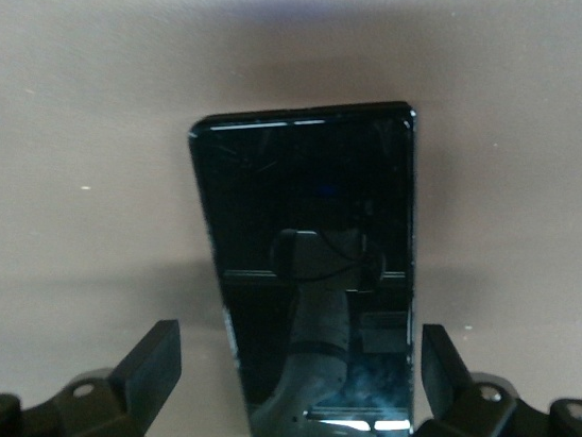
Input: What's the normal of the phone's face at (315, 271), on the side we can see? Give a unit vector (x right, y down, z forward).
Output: x=-0.13, y=0.45, z=-0.88
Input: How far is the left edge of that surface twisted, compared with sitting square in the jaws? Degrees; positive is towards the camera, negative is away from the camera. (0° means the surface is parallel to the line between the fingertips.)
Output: -3
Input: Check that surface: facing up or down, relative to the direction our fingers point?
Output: down
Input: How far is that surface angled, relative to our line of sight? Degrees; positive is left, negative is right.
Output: 5
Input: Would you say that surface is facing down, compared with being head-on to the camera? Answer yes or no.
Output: yes
